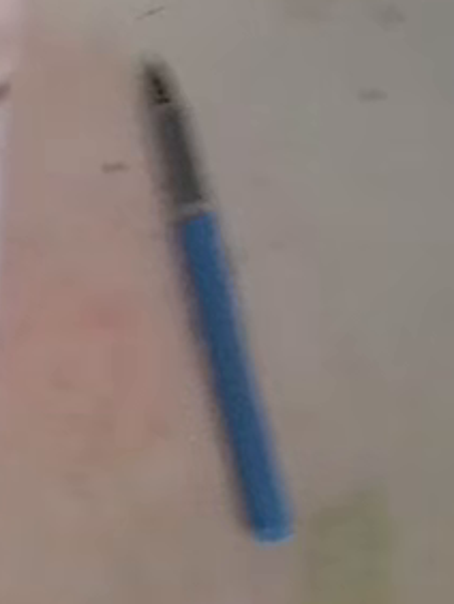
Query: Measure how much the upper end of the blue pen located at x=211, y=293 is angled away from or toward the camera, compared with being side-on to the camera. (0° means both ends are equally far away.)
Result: 9 degrees away
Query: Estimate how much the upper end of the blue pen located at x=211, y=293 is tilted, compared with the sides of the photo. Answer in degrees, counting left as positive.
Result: 14
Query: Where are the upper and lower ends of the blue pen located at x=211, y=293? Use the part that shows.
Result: x=152, y=63 and x=274, y=542
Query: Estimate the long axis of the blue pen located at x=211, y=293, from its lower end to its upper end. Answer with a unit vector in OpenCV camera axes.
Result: (-0.24, -0.96, 0.15)
